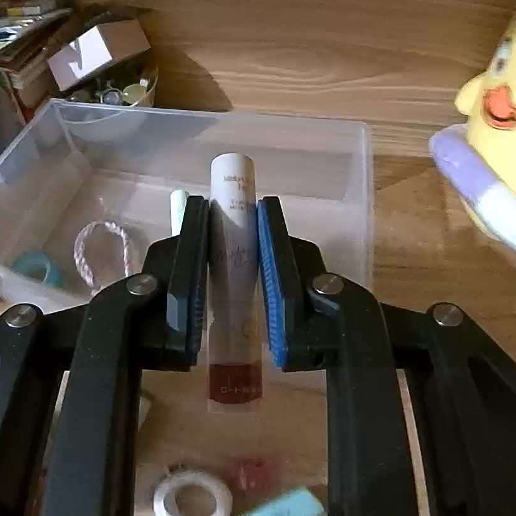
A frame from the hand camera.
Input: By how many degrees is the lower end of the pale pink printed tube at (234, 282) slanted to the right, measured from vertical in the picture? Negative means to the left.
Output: 1
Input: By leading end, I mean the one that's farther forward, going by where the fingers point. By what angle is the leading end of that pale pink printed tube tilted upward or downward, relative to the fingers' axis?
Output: upward by 39 deg
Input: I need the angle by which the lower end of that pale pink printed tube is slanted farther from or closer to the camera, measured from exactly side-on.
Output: closer to the camera by 13 deg
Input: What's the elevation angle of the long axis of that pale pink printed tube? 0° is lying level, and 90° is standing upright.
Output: 17 deg
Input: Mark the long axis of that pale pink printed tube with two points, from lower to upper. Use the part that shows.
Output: (235, 409) and (231, 153)
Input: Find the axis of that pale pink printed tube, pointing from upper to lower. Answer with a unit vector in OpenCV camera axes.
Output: (0.04, 0.97, -0.26)
